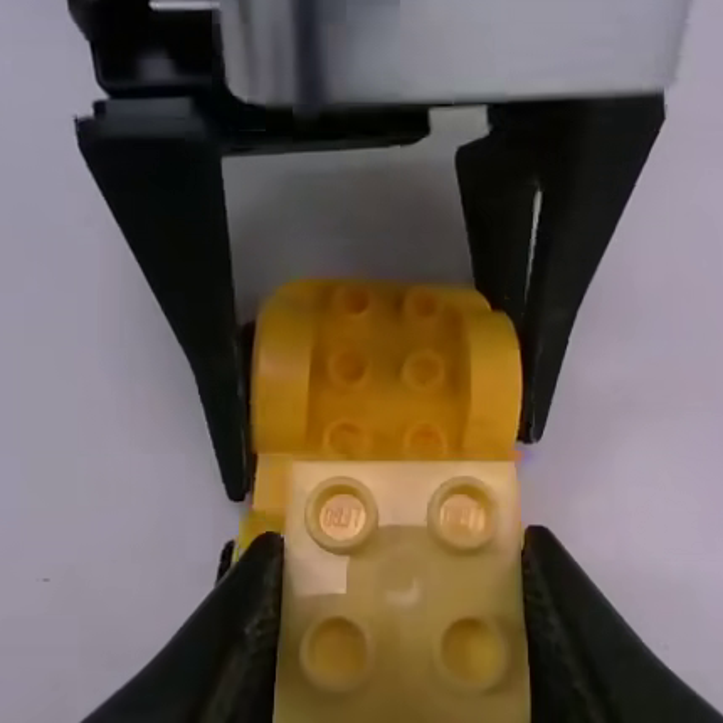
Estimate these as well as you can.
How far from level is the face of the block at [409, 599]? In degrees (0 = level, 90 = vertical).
6 degrees

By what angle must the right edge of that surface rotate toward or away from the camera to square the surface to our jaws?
Turn it 2 degrees toward the camera

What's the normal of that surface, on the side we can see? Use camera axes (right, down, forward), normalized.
x=-0.03, y=-0.39, z=-0.92

